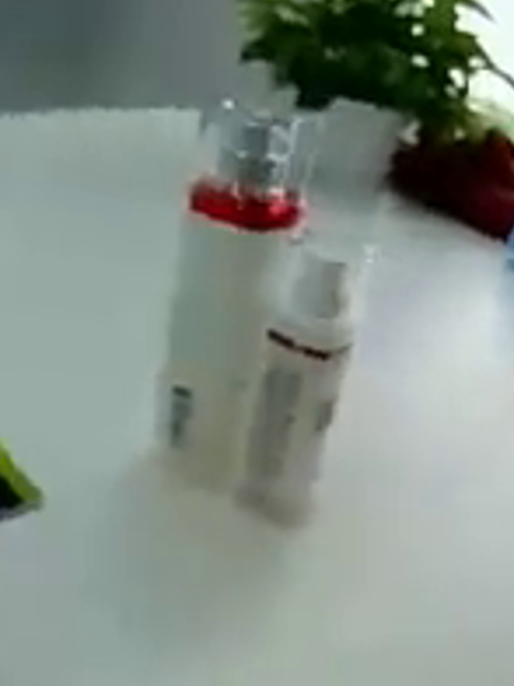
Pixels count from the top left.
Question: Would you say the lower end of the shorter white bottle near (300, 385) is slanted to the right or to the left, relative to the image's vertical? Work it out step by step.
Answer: Ends: lower (269, 516); upper (329, 253)
Result: To the left.

